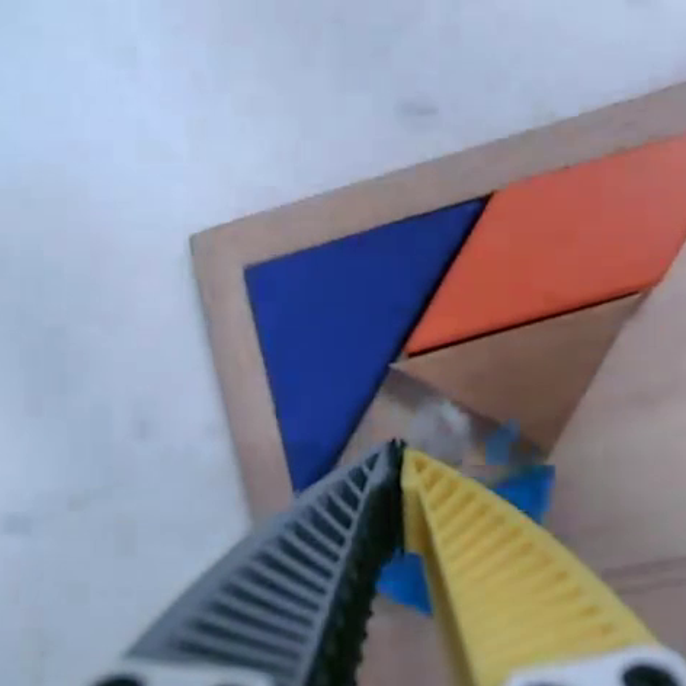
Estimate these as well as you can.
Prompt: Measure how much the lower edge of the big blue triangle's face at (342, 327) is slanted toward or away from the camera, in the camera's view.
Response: toward by 4 deg

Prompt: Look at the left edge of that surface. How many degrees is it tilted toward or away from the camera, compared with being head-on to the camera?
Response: away by 16 deg

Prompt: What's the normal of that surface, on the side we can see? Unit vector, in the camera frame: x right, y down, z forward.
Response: (-0.27, -0.05, -0.96)

